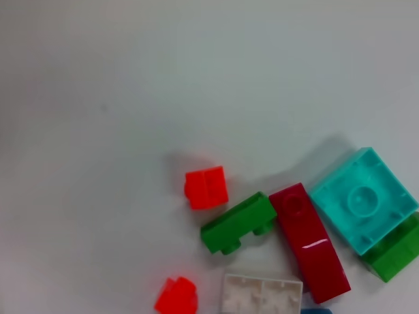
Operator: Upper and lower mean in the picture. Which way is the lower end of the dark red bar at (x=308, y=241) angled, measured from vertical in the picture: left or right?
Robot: right
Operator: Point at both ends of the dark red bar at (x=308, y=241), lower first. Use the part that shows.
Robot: (x=334, y=297) and (x=284, y=189)
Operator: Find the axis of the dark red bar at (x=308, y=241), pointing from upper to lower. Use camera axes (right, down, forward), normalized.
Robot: x=0.42, y=0.91, z=0.03
